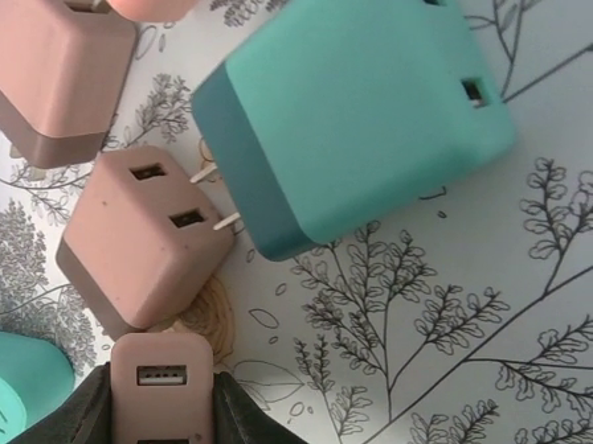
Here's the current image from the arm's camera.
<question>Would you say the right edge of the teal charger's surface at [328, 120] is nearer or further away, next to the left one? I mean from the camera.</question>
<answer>nearer</answer>
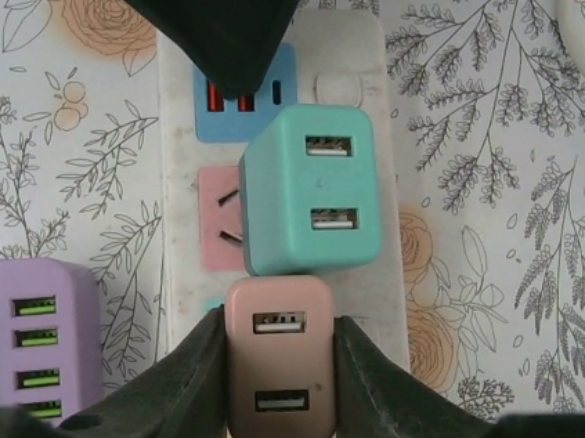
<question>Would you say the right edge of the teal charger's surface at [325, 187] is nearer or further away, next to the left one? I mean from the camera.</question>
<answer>further away</answer>
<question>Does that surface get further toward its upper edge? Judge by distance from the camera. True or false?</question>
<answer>true</answer>
